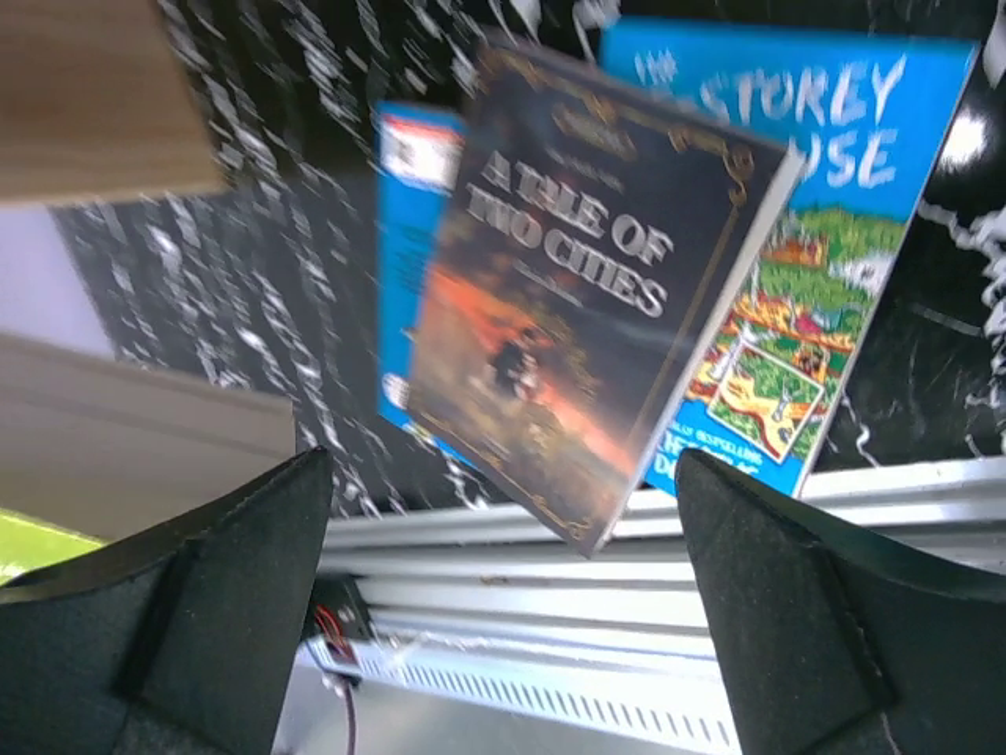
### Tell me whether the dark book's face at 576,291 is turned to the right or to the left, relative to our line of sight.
to the left

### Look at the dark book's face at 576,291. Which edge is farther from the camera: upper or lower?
the lower edge

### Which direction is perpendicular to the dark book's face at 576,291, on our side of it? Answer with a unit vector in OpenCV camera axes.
[-0.67, 0.29, -0.69]

